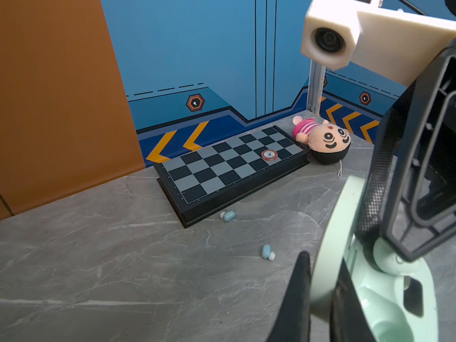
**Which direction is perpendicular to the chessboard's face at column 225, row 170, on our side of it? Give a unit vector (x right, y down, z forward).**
(-0.08, -0.78, -0.62)

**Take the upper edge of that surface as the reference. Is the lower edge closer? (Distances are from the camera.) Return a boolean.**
True

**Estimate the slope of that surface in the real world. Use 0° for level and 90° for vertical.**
0 degrees

